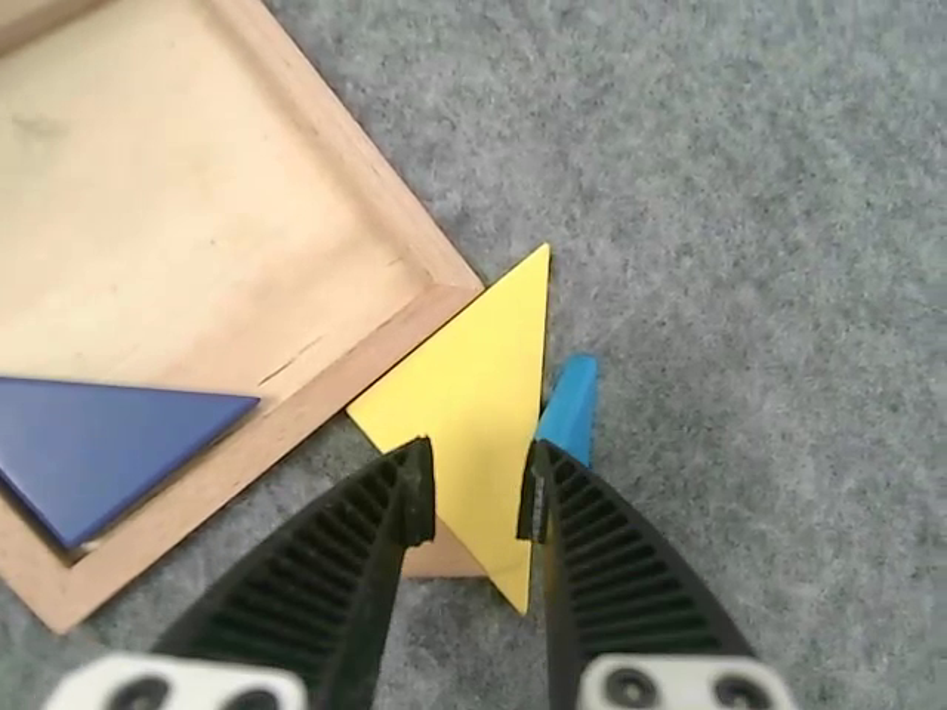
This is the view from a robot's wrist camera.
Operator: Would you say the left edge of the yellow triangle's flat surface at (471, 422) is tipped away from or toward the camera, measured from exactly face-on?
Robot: toward
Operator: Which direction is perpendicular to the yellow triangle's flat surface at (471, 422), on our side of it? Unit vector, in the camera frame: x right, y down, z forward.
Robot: (0.24, -0.10, -0.97)
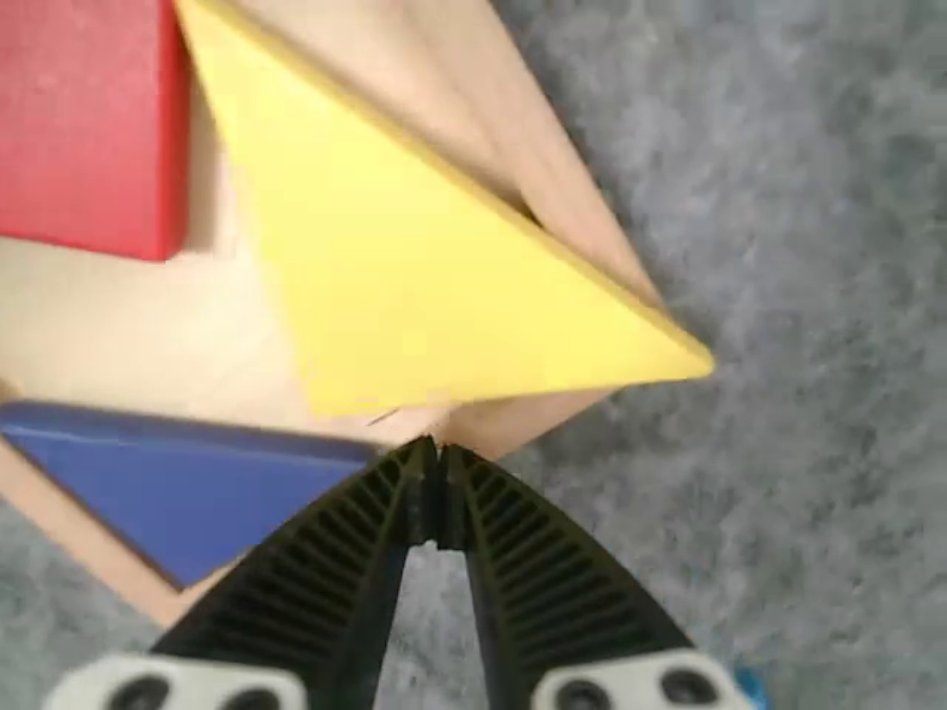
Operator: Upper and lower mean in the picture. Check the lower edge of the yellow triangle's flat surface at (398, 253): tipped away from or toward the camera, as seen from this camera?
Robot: away
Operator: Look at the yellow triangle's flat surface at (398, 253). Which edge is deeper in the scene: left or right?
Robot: left
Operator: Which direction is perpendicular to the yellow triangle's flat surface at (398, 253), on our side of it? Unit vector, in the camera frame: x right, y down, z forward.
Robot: (-0.13, 0.45, -0.88)
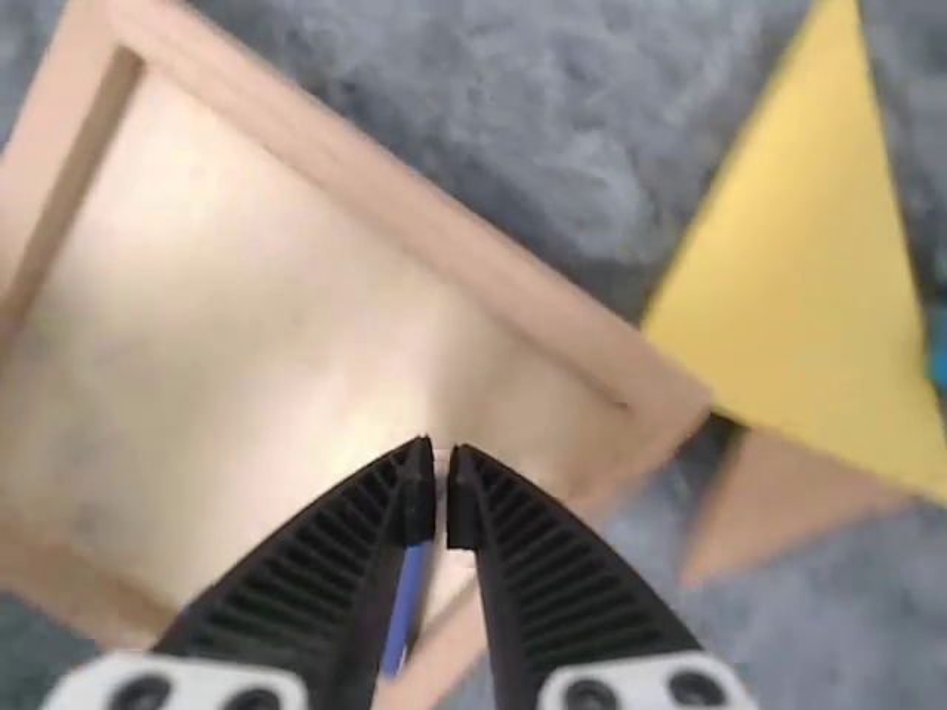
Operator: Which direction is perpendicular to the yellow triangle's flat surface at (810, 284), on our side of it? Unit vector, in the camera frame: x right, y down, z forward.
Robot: (-0.09, 0.31, -0.95)
